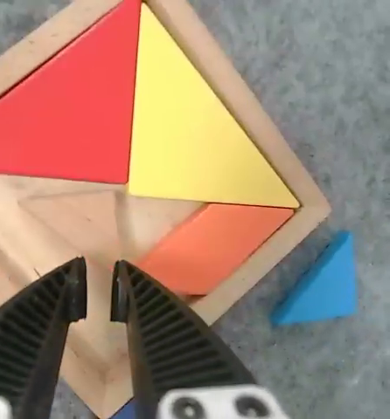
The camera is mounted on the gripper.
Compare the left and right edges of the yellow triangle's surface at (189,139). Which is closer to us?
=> Left.
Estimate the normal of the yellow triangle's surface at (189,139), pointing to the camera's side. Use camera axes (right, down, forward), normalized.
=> (0.39, 0.02, -0.92)
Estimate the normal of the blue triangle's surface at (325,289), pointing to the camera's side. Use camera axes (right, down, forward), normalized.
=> (0.35, 0.04, -0.94)
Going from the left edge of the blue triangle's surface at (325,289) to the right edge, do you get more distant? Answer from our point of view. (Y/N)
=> Y
